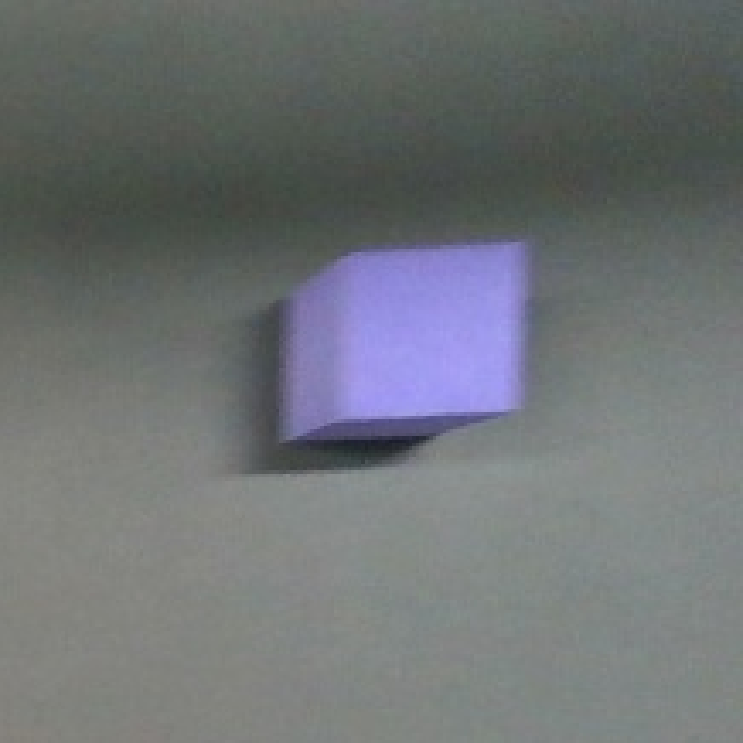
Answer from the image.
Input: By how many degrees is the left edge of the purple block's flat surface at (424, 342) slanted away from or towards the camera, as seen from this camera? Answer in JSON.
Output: {"direction": "towards", "degrees": 24}
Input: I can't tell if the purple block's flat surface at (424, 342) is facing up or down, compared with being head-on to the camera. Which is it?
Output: up
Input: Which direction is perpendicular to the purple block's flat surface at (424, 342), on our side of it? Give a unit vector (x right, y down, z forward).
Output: x=0.37, y=-0.15, z=-0.92
